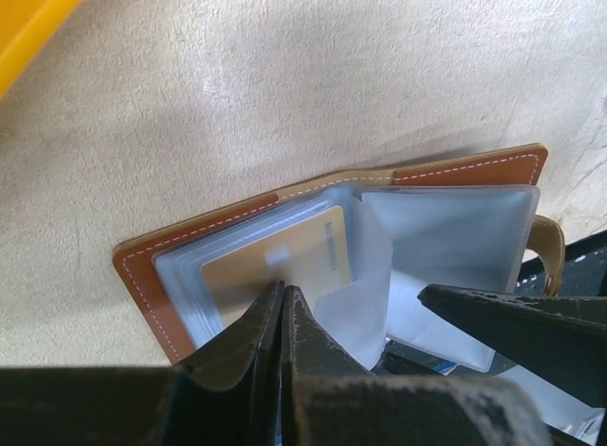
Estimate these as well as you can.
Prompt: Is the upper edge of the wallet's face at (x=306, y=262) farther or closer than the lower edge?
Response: Closer.

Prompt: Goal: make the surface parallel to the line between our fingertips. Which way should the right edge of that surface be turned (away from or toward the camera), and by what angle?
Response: Turn it toward the camera by 17 deg.

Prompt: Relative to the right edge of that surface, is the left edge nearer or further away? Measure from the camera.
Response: Nearer.

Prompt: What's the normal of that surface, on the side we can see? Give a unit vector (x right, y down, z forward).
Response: [0.29, 0.54, -0.79]

